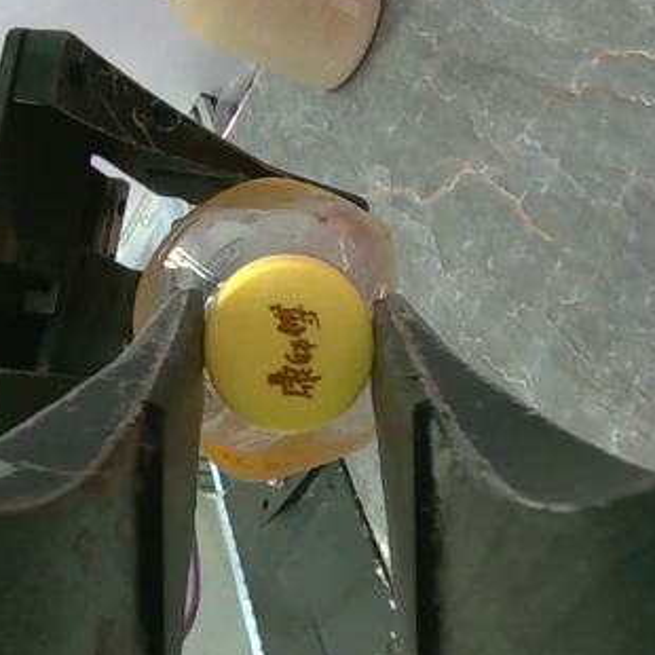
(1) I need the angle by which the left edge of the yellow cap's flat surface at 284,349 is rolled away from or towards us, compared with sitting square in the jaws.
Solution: 1 degree away
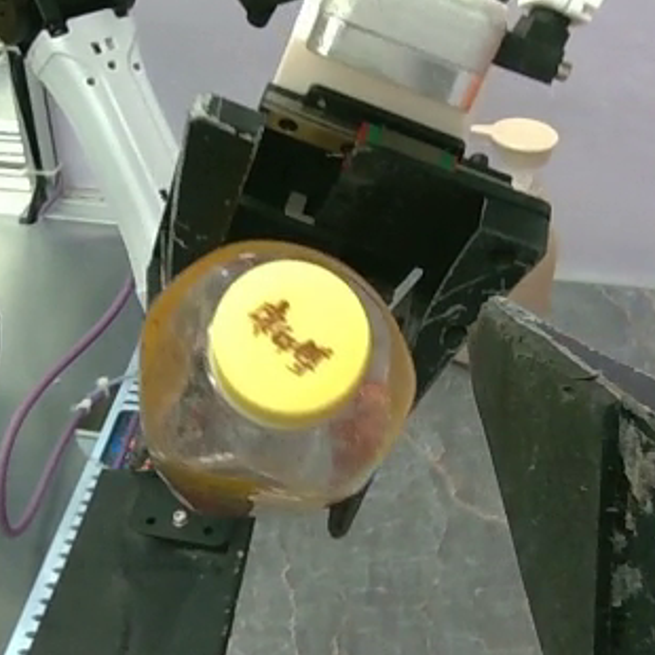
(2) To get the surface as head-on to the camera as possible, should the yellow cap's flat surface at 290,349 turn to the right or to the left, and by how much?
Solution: turn it 3 degrees left
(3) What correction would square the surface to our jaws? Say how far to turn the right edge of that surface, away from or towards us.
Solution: 0 degrees
